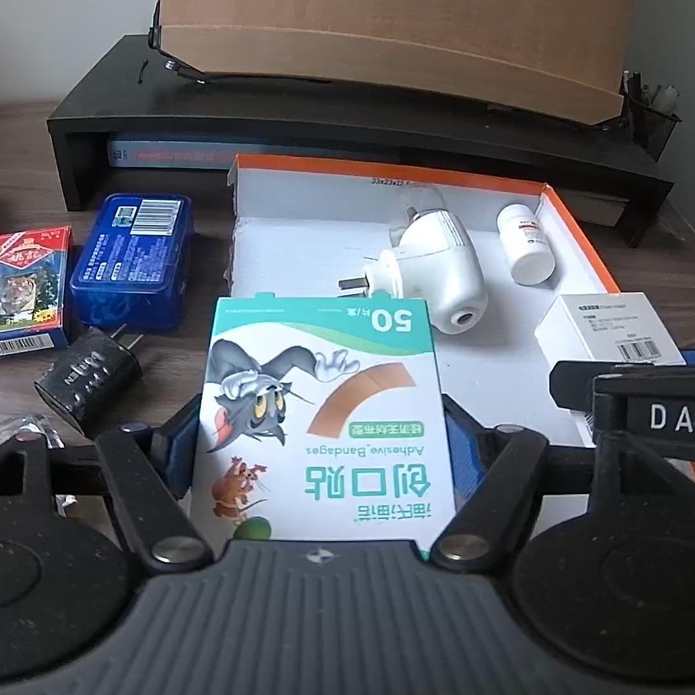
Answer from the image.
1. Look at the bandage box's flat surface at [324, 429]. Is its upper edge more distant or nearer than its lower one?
More distant.
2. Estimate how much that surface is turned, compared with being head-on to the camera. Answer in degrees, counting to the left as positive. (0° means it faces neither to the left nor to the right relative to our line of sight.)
-1
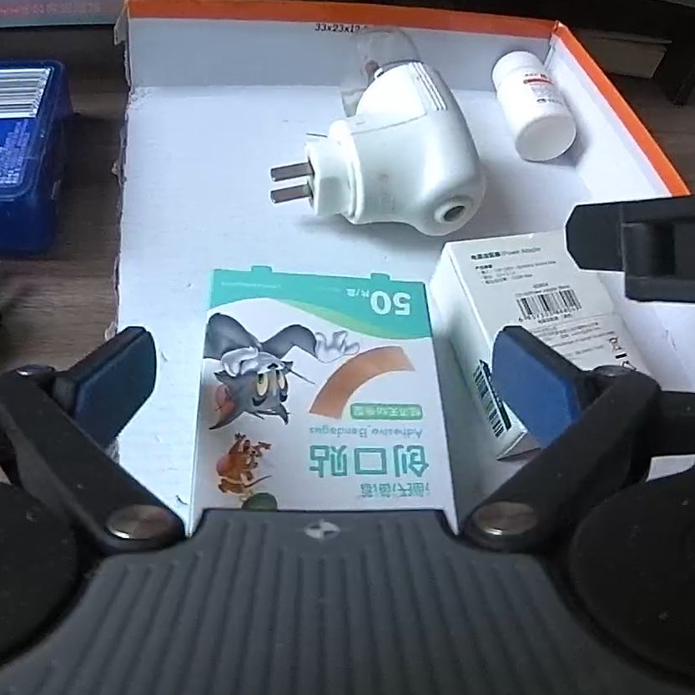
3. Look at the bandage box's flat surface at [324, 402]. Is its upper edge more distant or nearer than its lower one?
More distant.
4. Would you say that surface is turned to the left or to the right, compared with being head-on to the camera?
Right.
